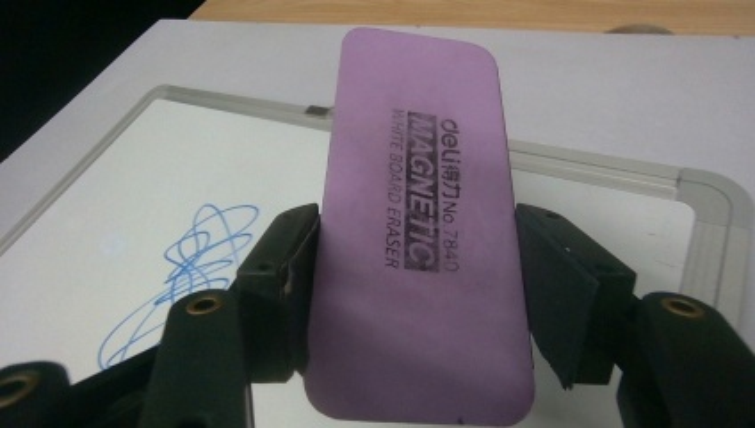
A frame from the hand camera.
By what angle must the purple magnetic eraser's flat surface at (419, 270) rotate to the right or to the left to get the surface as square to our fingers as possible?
Turn it right by 2°.
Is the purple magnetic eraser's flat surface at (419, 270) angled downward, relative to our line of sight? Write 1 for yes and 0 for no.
0
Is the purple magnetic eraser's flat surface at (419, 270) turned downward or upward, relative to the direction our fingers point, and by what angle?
Up by 37°.
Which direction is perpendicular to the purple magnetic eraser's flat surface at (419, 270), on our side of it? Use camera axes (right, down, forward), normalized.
[-0.02, -0.33, -0.94]
